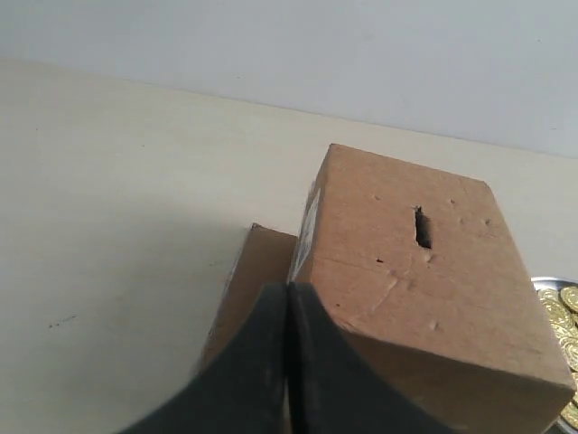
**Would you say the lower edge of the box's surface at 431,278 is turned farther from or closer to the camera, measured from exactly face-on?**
Closer.

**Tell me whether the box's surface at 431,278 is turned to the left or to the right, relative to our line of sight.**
Right.

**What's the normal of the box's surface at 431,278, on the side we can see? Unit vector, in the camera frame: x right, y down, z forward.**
[0.19, -0.78, -0.59]

